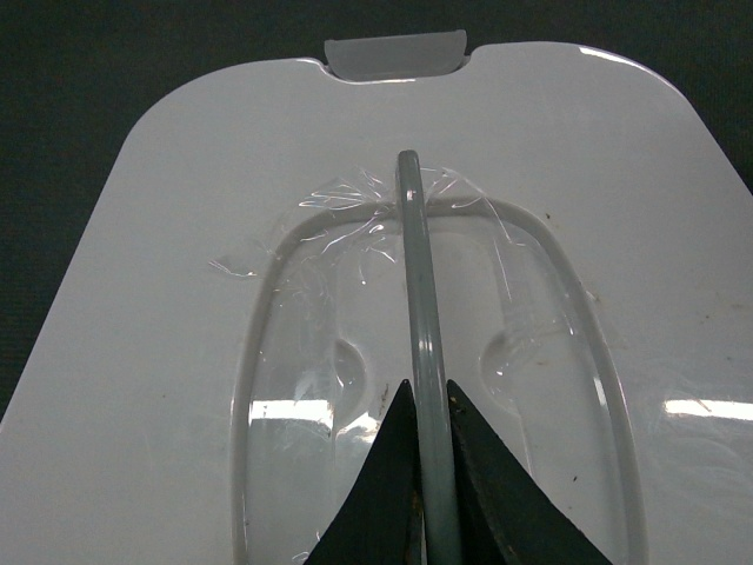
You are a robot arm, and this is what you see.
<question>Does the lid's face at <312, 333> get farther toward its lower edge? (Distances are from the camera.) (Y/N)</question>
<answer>N</answer>
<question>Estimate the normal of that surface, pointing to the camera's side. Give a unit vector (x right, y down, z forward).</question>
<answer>x=-0.11, y=-0.53, z=-0.84</answer>
